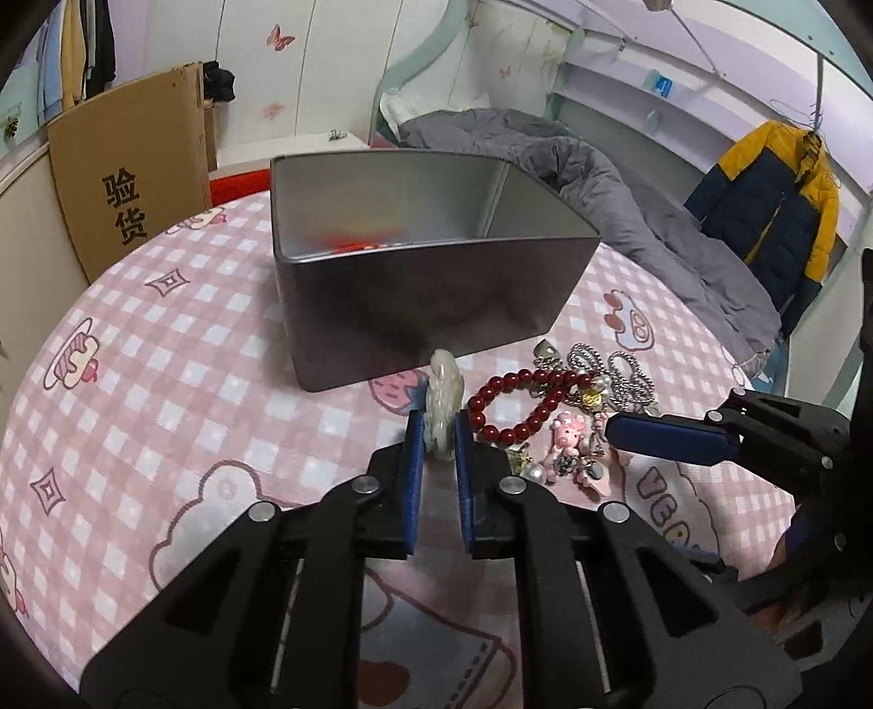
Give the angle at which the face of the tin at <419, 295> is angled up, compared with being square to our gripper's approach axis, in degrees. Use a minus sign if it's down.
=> -38
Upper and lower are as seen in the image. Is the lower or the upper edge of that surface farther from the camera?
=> the lower edge
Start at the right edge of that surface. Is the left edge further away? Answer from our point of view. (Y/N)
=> N
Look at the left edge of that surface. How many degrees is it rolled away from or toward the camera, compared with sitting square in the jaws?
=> 24° toward the camera
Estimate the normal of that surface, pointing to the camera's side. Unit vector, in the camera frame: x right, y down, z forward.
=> x=0.41, y=0.76, z=-0.50
